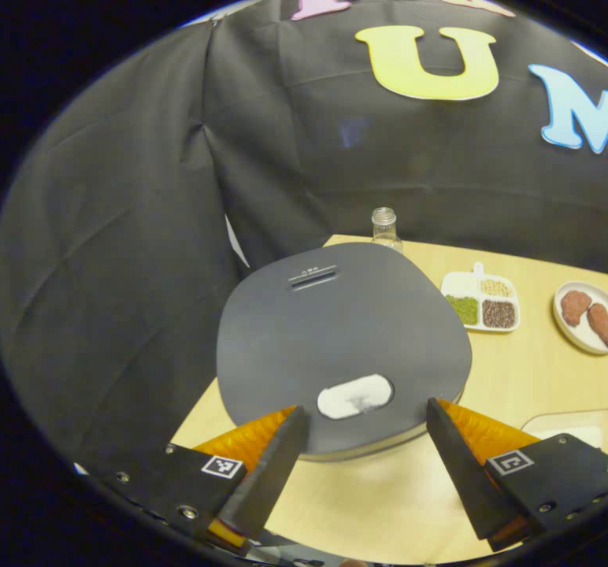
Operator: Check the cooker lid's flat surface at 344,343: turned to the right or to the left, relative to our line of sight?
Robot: to the left
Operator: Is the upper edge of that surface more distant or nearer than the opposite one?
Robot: more distant
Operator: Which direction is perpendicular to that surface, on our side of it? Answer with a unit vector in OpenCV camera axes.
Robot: [-0.30, -0.69, -0.65]
